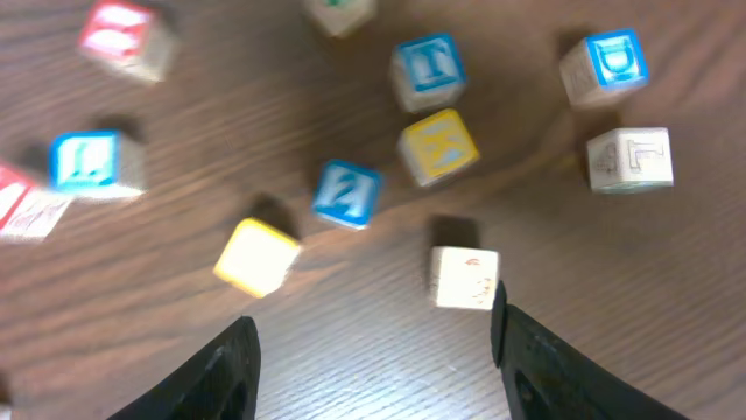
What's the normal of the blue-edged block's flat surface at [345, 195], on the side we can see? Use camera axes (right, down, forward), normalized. x=0.03, y=-0.13, z=-0.99
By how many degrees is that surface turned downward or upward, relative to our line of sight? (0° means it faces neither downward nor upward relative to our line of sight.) up by 10°
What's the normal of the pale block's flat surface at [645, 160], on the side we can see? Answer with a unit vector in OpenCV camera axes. x=0.02, y=-0.07, z=-1.00
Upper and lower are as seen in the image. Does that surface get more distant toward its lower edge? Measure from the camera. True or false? false
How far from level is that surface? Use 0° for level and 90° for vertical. 3°
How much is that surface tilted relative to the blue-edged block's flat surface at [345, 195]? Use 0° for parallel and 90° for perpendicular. 4°
